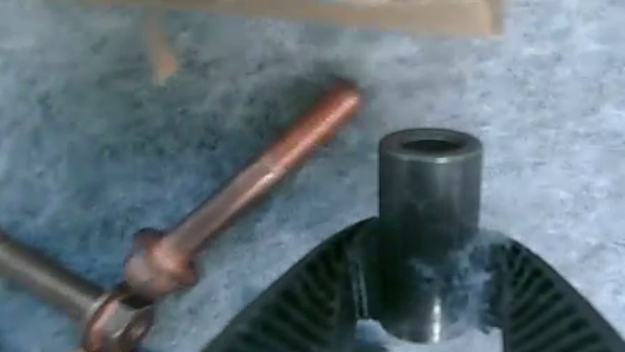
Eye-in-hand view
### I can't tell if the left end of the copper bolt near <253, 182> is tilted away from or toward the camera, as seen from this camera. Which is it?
away

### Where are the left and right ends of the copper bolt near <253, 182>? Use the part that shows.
<133, 288> and <357, 90>

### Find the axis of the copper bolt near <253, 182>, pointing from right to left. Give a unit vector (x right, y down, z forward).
(-0.73, 0.67, 0.16)

